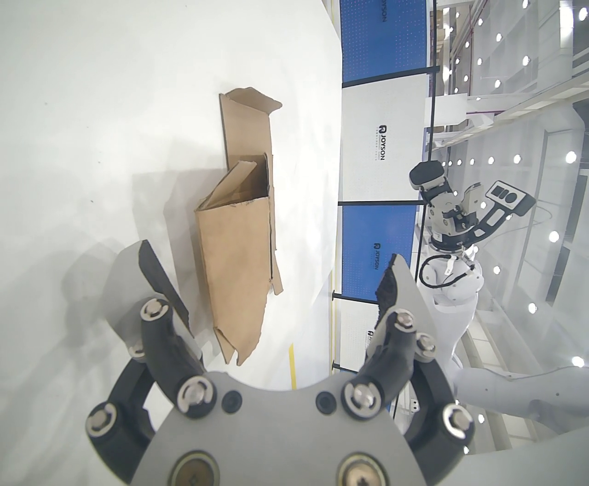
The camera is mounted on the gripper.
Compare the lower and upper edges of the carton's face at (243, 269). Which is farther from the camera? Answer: The lower edge.
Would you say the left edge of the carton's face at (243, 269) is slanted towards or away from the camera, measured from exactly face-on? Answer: Towards the camera.
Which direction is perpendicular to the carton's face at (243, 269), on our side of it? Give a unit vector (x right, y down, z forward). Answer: x=0.91, y=0.14, z=-0.39
